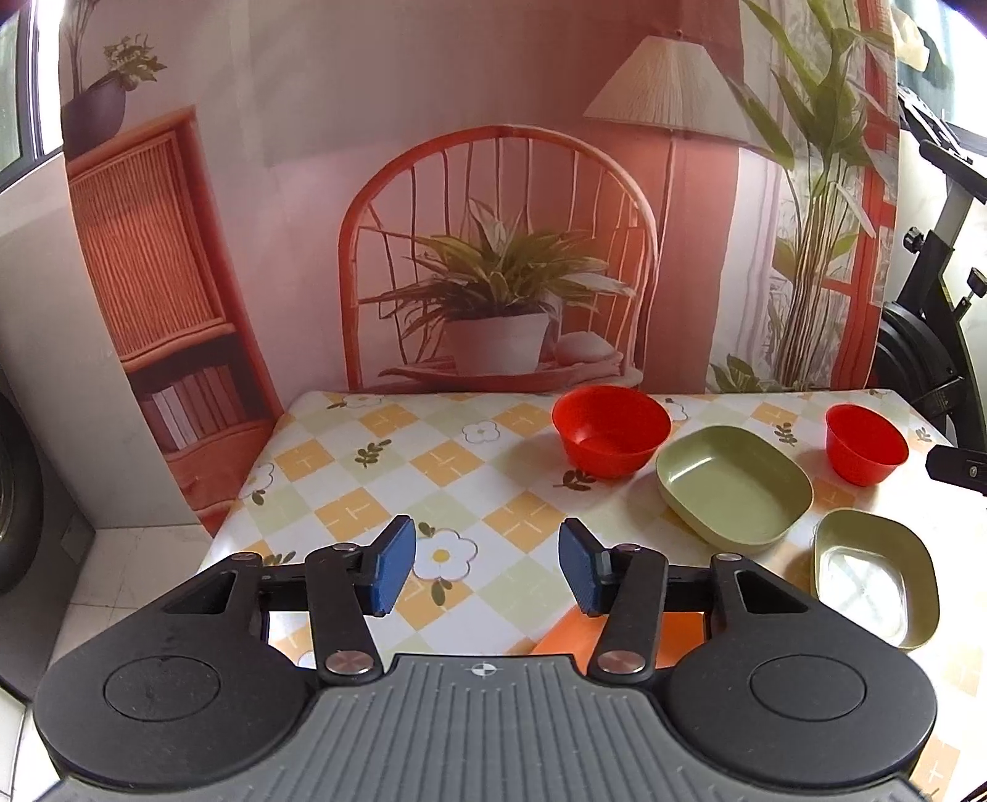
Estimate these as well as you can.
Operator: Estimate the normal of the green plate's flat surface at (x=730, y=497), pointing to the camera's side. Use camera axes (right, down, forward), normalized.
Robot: [-0.01, -0.77, -0.63]
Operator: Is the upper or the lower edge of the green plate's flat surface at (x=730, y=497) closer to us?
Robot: the lower edge
